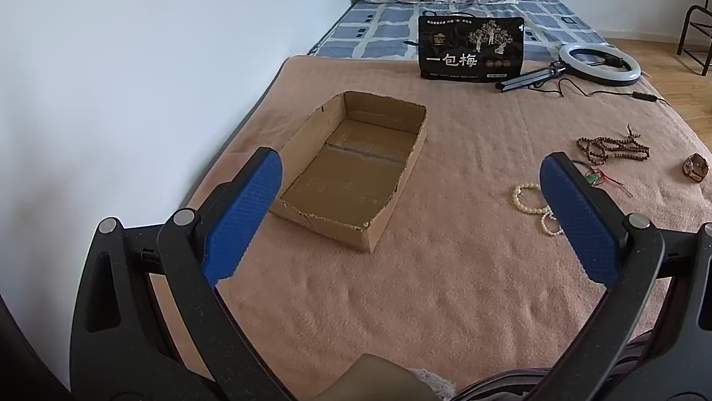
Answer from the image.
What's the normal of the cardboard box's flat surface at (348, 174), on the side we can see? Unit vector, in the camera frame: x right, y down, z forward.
(-0.10, -0.62, -0.78)

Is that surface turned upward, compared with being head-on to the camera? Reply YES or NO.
YES

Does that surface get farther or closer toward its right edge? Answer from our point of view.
Closer

